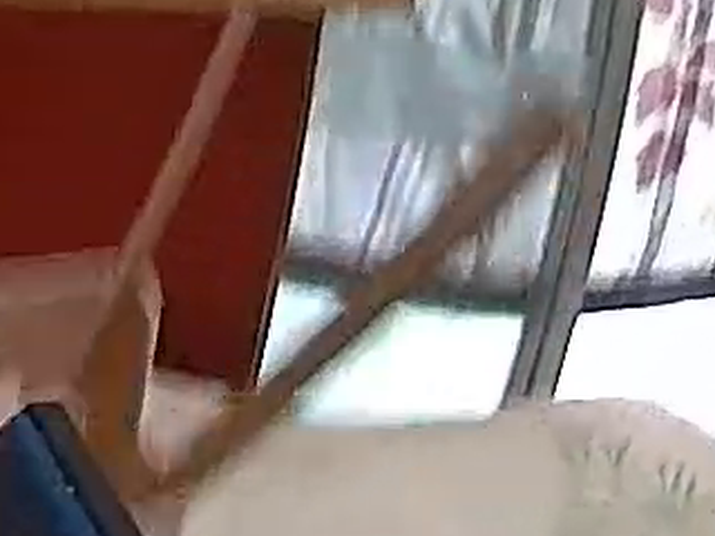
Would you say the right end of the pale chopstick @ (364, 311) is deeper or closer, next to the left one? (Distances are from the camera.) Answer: Closer
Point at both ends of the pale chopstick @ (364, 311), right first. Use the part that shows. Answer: (560, 110) and (153, 498)
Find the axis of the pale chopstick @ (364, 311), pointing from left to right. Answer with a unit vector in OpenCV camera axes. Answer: [0.72, -0.66, -0.22]
